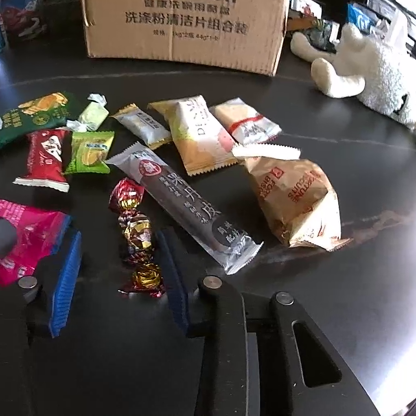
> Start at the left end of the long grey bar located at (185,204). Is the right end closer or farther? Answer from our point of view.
Closer
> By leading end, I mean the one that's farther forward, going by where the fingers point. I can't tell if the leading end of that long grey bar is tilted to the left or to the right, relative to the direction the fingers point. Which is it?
Left
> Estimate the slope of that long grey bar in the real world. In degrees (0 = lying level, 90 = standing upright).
1 deg
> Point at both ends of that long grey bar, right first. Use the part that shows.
(248,264) and (121,145)
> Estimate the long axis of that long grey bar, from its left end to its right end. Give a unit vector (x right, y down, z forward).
(0.73, 0.65, -0.23)
